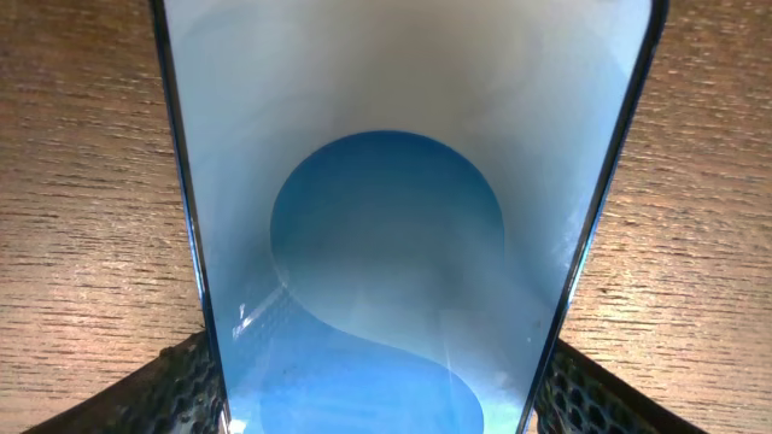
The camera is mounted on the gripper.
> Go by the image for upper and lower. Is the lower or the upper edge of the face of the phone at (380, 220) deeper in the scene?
lower
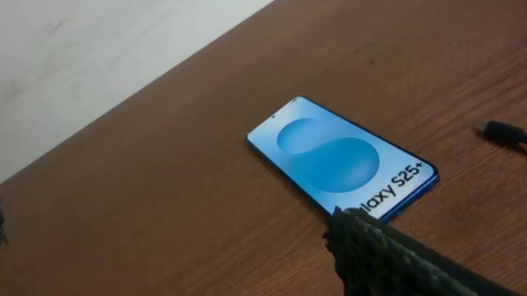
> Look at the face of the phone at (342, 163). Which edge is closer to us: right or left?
right
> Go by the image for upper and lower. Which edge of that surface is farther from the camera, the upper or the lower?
upper
